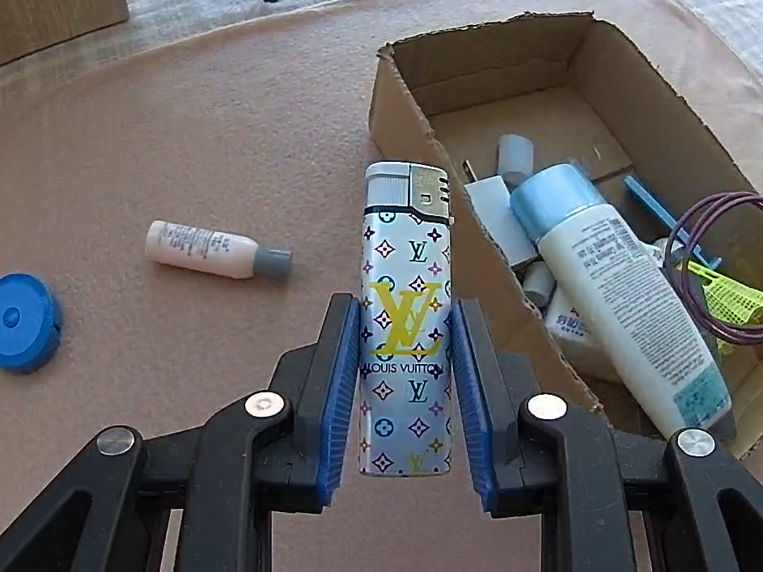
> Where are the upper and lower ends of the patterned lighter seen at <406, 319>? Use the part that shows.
<405, 162> and <406, 476>
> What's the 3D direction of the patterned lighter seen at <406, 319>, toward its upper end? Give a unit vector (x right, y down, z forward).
(0.01, -0.98, 0.17)
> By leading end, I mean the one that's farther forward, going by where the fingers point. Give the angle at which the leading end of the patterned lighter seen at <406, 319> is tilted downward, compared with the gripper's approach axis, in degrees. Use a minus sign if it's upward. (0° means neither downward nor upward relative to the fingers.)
-52
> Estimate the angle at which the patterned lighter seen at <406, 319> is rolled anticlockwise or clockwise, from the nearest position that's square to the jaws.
0 deg
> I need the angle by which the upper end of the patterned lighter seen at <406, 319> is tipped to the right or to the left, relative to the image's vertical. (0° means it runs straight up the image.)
0 deg
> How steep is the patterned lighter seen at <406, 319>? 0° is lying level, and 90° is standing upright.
13 deg
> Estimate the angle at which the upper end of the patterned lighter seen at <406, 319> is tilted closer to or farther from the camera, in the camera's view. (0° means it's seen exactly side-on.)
farther by 7 deg
